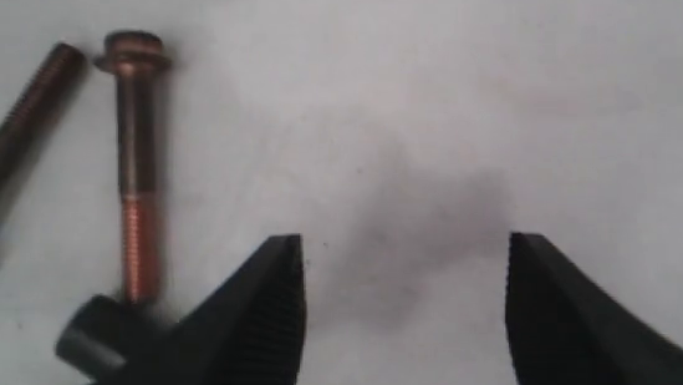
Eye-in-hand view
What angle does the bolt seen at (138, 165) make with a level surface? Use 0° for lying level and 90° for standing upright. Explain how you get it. Ends: upper (134, 31); lower (141, 303)
Axis, lower to upper (right, down, forward): x=-0.08, y=-1.00, z=0.02
Up: x=0.00, y=-0.09, z=-1.00
Result: 4 degrees
